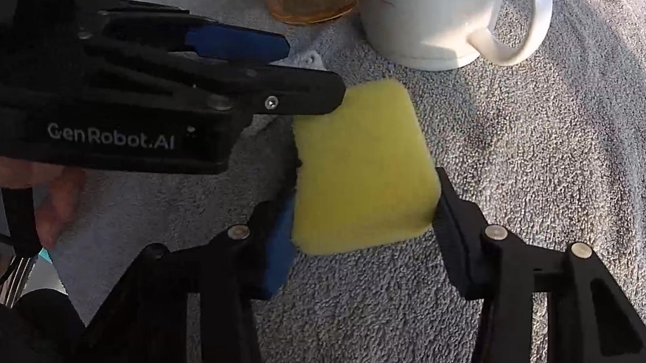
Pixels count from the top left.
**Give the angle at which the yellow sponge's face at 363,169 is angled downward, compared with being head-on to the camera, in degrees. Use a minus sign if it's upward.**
-29

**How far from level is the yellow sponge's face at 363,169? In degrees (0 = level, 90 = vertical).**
4 degrees

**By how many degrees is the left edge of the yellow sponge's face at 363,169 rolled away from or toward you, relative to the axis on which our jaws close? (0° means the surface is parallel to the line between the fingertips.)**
5 degrees away

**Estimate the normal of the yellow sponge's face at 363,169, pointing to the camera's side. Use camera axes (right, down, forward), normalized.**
(-0.19, -0.44, -0.88)

